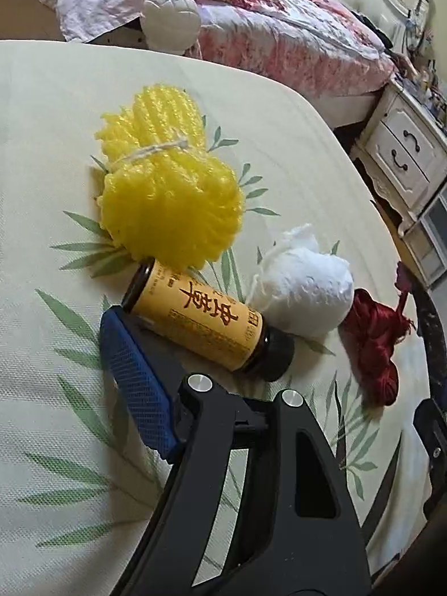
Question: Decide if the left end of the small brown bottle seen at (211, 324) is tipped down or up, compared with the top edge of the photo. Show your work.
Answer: Ends: left (132, 280); right (288, 368)
Result: Up.

